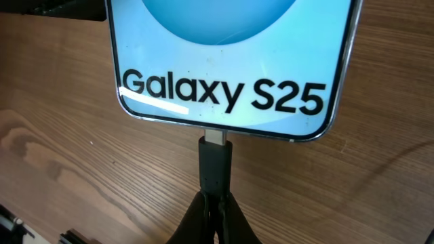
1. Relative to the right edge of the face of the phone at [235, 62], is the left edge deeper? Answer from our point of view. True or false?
True
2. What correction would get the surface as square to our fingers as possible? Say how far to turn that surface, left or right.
Turn it 15° right
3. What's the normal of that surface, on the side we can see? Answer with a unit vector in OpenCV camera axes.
[-0.26, 0.36, -0.90]
